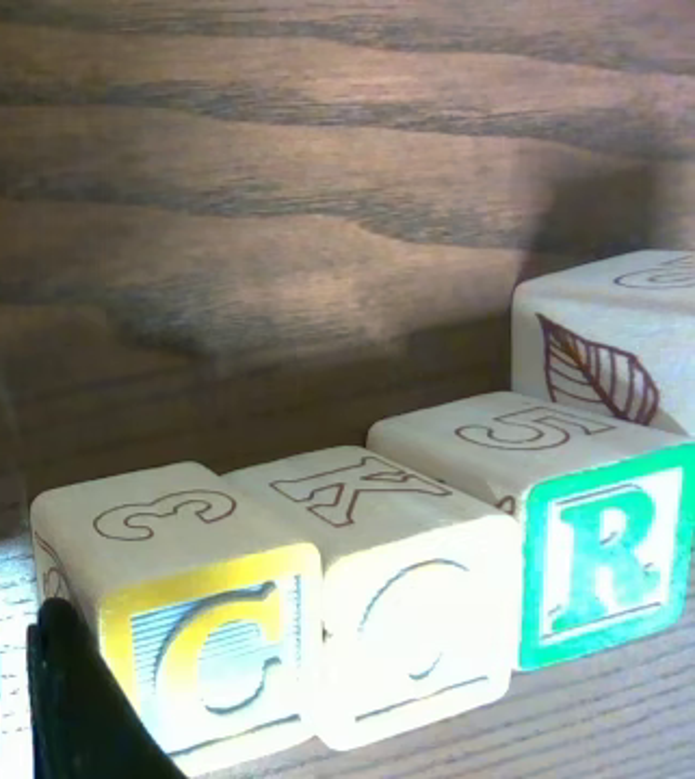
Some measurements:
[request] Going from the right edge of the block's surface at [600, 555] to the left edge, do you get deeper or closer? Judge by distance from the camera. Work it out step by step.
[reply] Normal (right, down, forward): (0.61, 0.20, -0.77)
Result: Closer.
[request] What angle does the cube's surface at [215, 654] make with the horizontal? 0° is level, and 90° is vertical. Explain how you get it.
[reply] Normal (right, down, forward): (0.61, 0.19, -0.77)
Up: (0.62, 0.23, -0.75)
Result: 2°.
